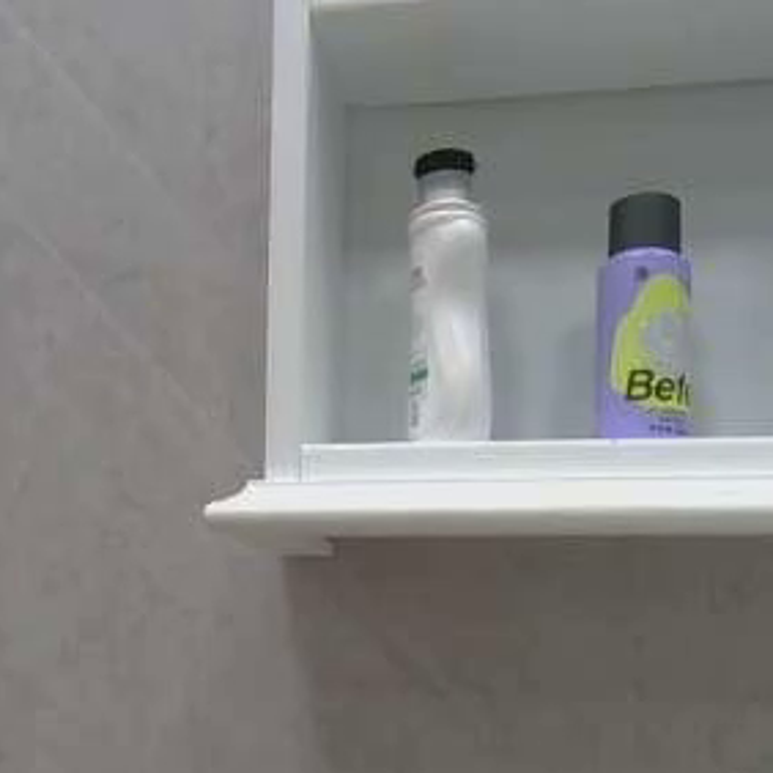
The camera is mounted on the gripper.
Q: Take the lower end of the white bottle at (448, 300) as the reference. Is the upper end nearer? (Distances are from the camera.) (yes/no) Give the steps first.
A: Ends: upper (443, 149); lower (453, 440)
Axis, lower to upper (right, down, forward): (-0.03, -0.96, 0.28)
Result: No
